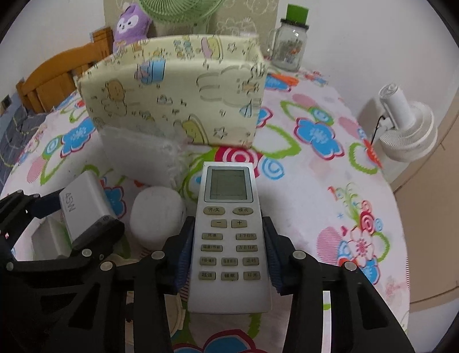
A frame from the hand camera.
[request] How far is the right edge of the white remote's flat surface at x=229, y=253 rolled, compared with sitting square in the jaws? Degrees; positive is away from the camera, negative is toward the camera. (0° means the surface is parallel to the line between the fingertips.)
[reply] -1
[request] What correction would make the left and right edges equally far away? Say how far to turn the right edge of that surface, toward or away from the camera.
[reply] turn it 1° away from the camera
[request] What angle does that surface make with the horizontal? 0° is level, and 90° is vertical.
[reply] 12°
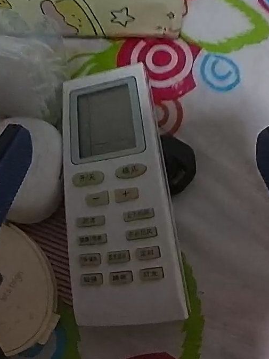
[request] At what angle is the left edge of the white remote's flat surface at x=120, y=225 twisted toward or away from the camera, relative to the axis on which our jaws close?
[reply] 13° away
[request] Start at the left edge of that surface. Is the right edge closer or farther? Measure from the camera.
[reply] closer
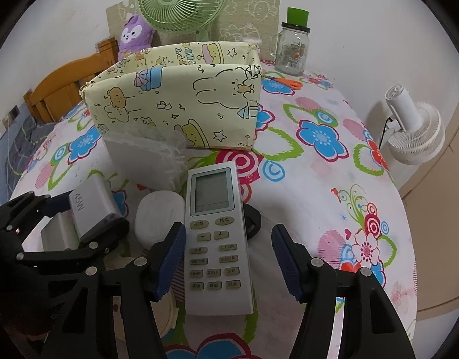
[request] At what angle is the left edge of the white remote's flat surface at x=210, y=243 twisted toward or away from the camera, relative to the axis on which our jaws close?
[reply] 21° away
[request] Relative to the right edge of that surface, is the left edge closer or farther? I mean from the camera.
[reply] farther
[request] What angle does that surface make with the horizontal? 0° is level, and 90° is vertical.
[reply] 21°
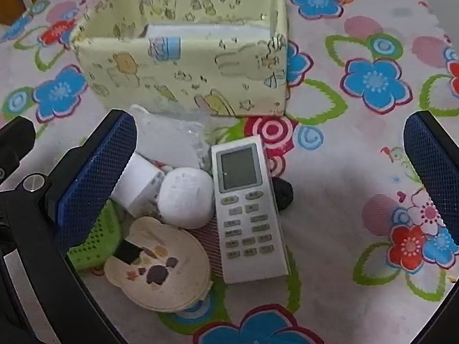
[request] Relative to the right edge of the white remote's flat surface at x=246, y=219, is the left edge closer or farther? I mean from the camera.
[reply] farther
